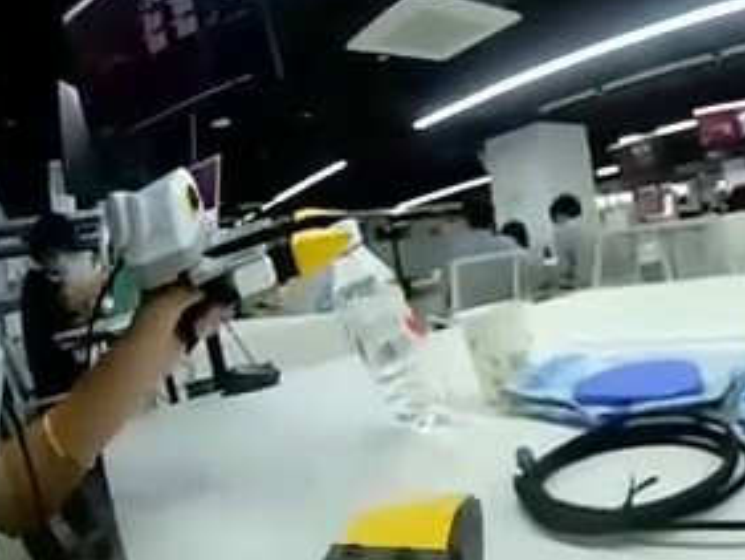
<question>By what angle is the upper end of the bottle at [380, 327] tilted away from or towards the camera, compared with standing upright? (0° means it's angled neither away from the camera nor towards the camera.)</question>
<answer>0 deg</answer>
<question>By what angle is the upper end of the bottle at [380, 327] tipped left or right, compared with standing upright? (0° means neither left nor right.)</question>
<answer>17 deg left</answer>
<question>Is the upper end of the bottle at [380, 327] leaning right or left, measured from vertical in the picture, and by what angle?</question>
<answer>27 deg left</answer>
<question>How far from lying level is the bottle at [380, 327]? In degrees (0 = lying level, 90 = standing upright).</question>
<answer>73 deg</answer>
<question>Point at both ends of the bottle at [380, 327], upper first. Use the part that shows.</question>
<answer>[333, 226] and [434, 425]</answer>
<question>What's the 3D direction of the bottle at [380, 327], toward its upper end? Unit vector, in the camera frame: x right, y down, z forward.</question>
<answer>x=-0.44, y=-0.90, z=-0.01</answer>
